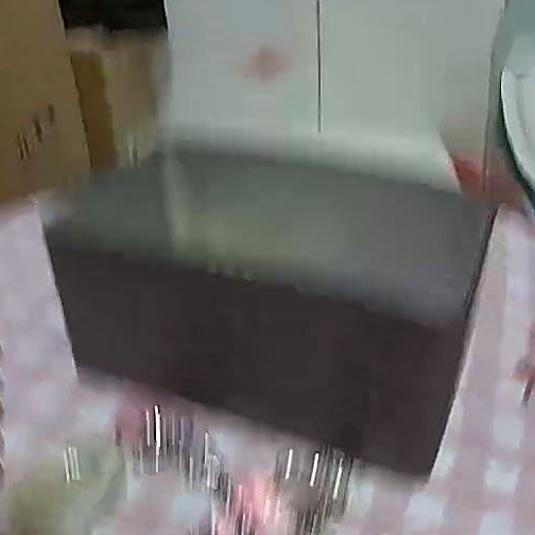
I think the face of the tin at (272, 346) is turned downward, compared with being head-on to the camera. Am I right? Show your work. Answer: Normal (right, down, forward): (-0.37, 0.48, -0.79)
Result: yes
